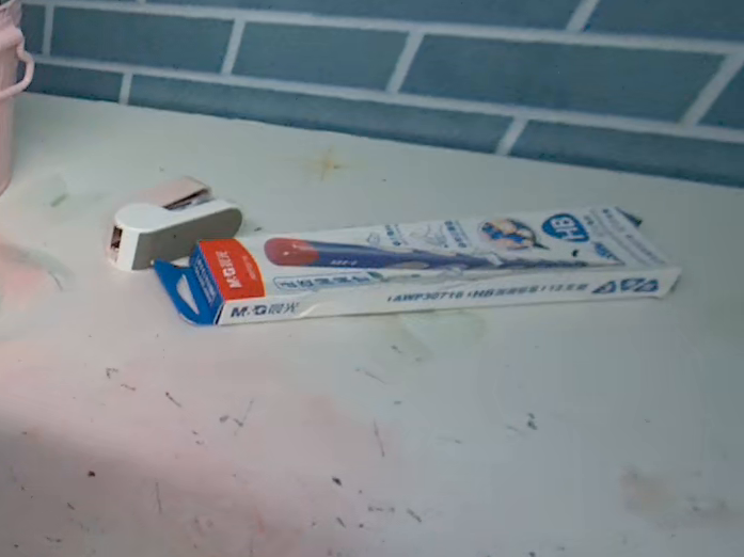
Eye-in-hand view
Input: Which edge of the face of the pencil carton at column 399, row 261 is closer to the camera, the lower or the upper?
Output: Lower.
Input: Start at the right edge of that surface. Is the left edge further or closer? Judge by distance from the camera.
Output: Closer.
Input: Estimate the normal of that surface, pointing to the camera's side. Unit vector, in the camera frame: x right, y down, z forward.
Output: [0.31, -0.73, -0.61]
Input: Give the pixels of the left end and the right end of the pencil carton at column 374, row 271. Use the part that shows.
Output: column 157, row 291 and column 680, row 244
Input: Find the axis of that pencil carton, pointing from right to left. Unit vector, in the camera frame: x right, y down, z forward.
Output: [-0.87, 0.05, -0.49]
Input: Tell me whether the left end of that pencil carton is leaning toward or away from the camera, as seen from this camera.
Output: Toward.
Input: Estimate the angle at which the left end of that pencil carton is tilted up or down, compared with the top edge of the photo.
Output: 5 deg down.
